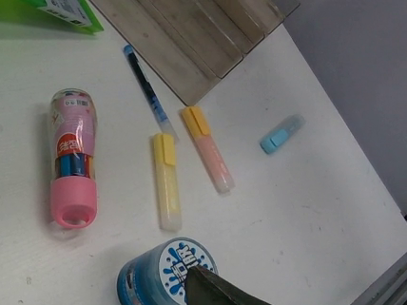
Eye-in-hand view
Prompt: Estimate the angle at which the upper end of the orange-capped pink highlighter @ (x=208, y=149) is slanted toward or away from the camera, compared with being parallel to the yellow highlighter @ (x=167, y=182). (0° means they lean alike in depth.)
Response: 13 deg toward

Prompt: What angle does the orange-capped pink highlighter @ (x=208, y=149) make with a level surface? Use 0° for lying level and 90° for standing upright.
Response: 3 deg

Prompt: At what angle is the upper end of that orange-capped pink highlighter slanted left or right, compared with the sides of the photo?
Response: 24 deg left

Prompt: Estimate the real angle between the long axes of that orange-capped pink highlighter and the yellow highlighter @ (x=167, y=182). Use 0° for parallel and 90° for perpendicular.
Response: 21 deg

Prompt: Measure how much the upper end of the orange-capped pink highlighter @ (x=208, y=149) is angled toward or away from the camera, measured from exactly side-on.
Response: 12 deg away

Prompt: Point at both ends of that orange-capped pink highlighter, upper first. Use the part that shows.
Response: (x=189, y=106) and (x=227, y=191)

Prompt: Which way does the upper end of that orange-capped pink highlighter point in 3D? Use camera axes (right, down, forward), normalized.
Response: x=-0.41, y=-0.89, z=0.20

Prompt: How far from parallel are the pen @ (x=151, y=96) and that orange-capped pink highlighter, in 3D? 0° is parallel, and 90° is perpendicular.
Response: 3 deg

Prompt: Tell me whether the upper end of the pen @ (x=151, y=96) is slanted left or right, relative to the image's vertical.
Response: left

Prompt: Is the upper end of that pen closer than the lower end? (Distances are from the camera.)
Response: no

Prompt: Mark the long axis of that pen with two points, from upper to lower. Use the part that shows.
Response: (x=125, y=46) and (x=174, y=143)

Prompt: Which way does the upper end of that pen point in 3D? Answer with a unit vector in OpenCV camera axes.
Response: x=-0.45, y=-0.87, z=0.19

